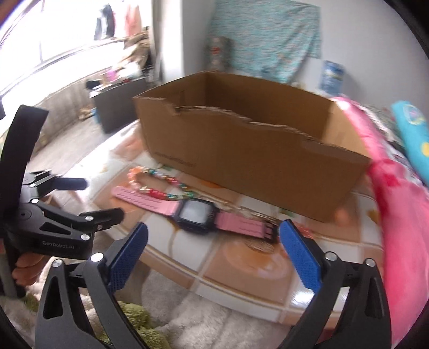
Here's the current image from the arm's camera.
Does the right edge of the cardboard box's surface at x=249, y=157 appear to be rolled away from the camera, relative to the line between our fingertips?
No.

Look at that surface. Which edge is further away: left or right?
The left edge.

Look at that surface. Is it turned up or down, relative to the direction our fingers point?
Down.

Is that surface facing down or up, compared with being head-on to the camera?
Down.

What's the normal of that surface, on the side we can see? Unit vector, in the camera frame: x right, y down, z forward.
[-0.45, 0.65, -0.61]

